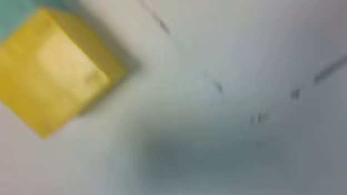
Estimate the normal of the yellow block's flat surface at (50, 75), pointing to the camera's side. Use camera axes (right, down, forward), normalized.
[0.03, 0.17, -0.99]
